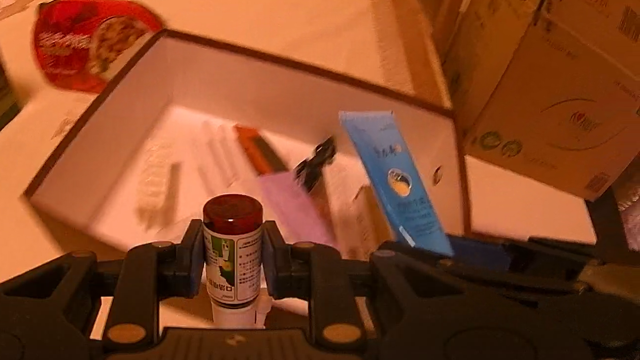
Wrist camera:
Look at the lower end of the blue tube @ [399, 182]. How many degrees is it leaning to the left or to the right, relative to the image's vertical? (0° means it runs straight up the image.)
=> right by 26 degrees
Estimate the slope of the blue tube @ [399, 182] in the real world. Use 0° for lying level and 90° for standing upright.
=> 7 degrees
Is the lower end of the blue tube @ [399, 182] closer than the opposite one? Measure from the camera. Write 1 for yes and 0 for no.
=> 1
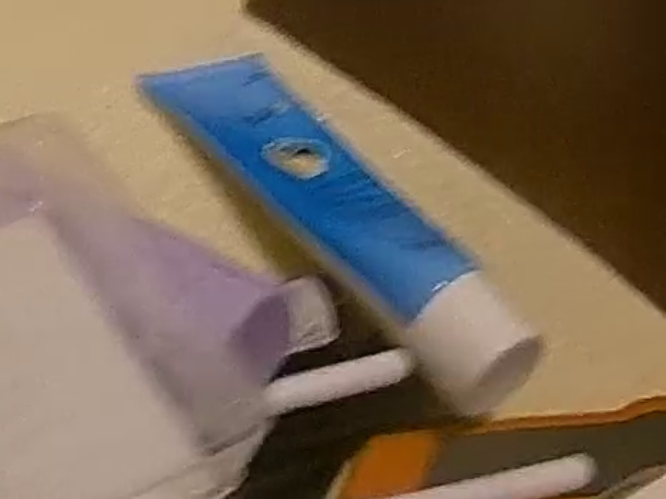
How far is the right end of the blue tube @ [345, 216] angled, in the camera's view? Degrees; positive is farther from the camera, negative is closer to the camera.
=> -40
